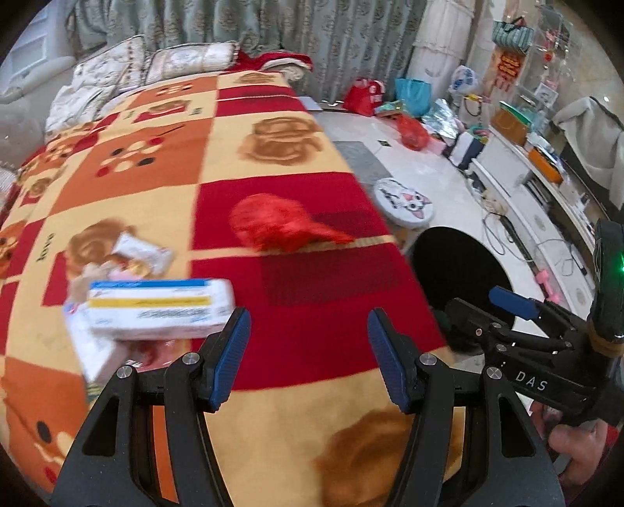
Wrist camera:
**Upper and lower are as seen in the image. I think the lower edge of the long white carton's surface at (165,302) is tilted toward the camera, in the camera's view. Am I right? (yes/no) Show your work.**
Normal (right, down, forward): [0.46, -0.64, -0.62]
Result: Yes

